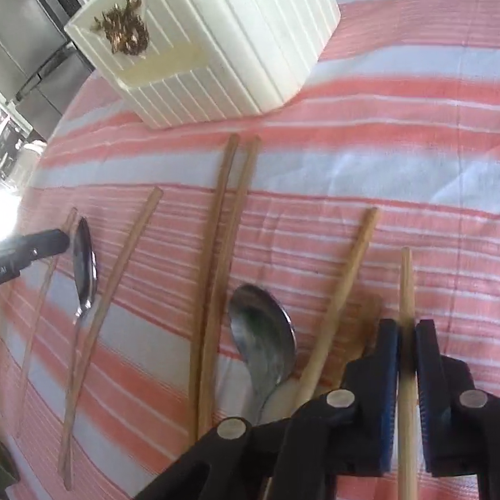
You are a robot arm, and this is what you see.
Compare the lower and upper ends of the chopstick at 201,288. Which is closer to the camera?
the lower end
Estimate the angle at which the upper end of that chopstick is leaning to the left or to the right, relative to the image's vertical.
7 degrees to the right
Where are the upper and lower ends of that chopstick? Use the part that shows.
234,133 and 195,445
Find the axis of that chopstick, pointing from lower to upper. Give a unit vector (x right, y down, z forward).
[0.13, -0.93, 0.35]
